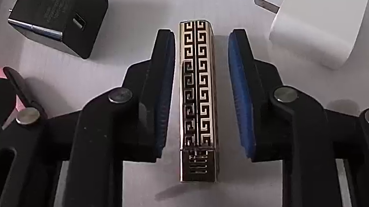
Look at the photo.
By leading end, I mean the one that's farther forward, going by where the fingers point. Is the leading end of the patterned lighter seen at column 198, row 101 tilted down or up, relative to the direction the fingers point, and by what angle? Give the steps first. Ends: upper column 196, row 20; lower column 200, row 182
Axis, lower to upper (right, down, forward): [0.00, -0.98, 0.19]
Fingers: [0.04, -0.67, 0.74]
Result: 37 deg up
